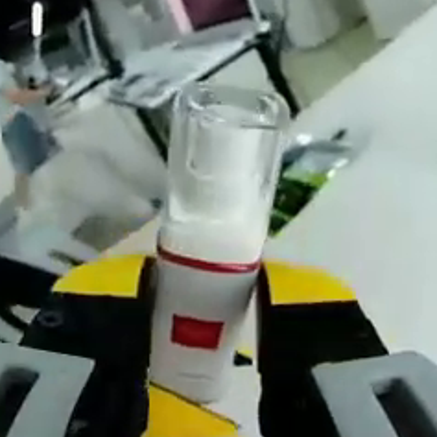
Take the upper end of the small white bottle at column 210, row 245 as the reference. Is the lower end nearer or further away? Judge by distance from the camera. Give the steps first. Ends: lower column 182, row 399; upper column 235, row 88
Axis, upper to lower (right, down, forward): (-0.15, 0.92, 0.37)
Result: further away
